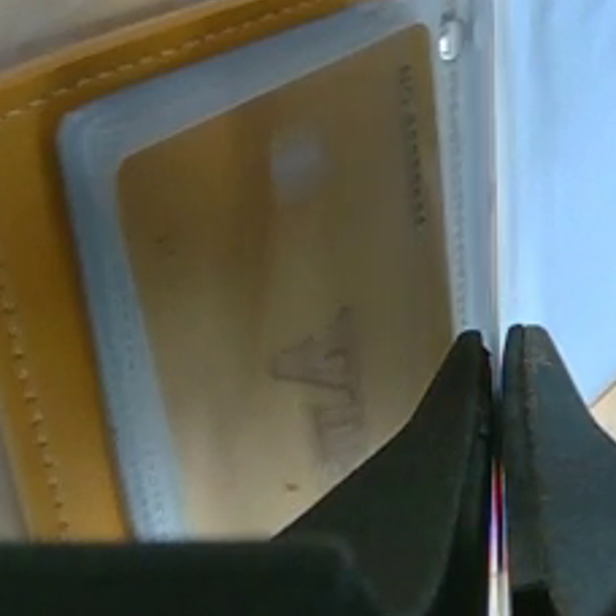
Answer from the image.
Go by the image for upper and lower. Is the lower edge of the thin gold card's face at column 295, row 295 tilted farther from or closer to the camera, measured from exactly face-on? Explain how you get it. Normal (right, down, forward): (0.69, 0.28, -0.67)
Result: farther from the camera
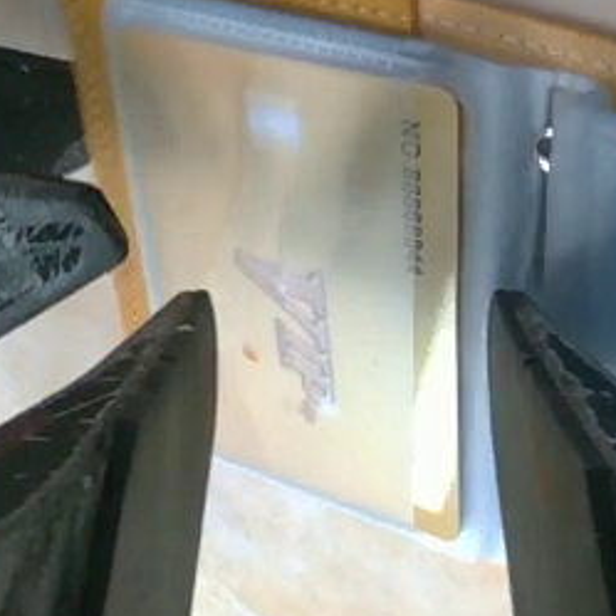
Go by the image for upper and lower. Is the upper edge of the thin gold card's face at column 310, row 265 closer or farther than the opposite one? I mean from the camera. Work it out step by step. Normal (right, down, forward): (-0.53, 0.56, -0.64)
Result: closer
